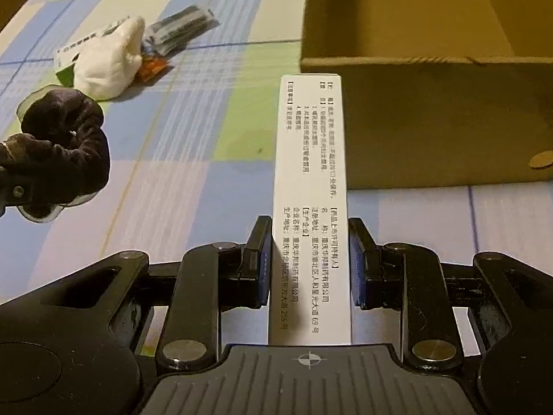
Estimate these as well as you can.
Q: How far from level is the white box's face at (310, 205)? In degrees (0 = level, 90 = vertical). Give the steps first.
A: Normal (right, down, forward): x=-0.07, y=-0.42, z=-0.90
Up: x=-0.16, y=-0.52, z=-0.84
Result: 9°
